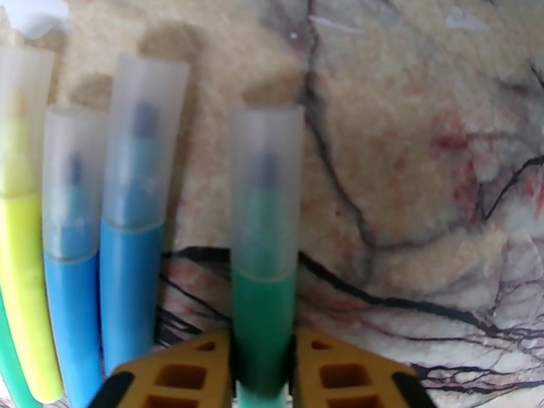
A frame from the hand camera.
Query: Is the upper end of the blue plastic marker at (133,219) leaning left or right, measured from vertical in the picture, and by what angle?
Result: right by 6 degrees
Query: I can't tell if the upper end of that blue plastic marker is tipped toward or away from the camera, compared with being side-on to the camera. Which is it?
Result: toward
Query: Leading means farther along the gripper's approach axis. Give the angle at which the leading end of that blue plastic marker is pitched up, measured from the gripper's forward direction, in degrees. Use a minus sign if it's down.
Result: 70
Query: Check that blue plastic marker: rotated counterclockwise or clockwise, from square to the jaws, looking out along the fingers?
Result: clockwise
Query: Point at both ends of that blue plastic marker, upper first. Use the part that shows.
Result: (158,59) and (127,376)
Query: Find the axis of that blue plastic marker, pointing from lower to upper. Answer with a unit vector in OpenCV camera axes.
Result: x=0.21, y=-0.93, z=-0.29
